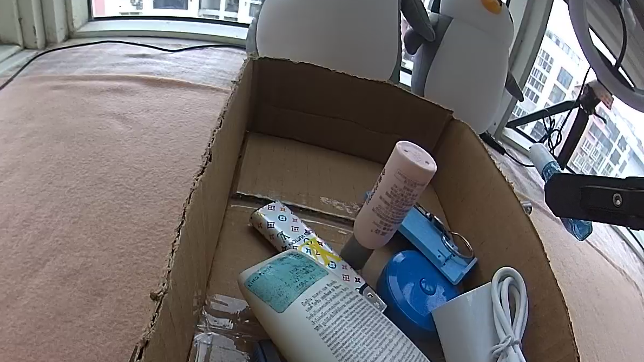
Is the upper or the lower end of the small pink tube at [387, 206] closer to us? Upper
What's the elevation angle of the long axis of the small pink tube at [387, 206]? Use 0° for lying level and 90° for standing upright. 88 degrees
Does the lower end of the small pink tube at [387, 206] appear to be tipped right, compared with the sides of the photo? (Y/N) N
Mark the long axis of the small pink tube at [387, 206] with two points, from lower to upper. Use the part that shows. [348, 263] and [422, 148]
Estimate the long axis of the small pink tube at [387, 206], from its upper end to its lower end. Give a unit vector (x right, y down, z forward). x=-0.34, y=0.75, z=0.57
